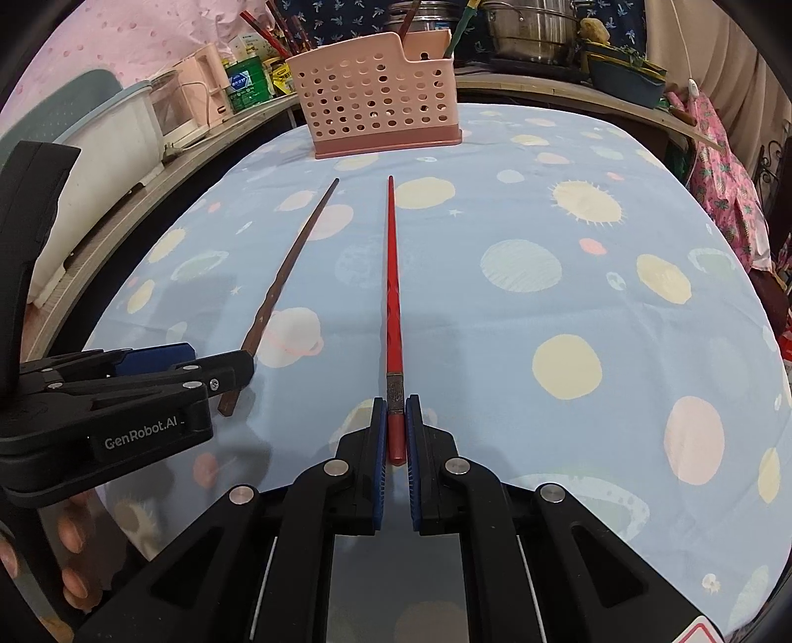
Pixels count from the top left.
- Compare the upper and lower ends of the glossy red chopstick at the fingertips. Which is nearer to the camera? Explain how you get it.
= Ends: upper (390, 176); lower (397, 465)
Axis, lower to upper (right, down, forward): (-0.02, -0.76, 0.64)
Result: Lower.
